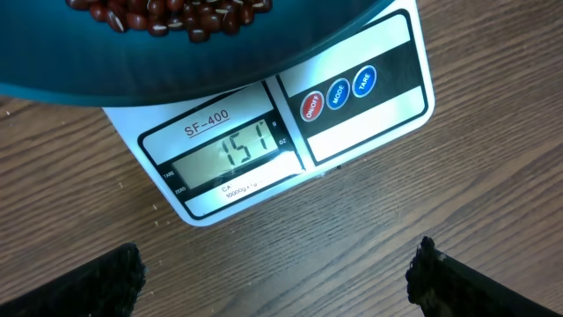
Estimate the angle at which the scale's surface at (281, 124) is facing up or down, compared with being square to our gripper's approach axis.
Up by 3°
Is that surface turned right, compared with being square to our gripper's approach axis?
Yep
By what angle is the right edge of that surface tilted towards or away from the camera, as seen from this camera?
Away by 9°
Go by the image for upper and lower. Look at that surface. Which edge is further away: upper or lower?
Lower
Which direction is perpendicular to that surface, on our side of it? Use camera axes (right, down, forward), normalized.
(0.15, 0.39, -0.91)
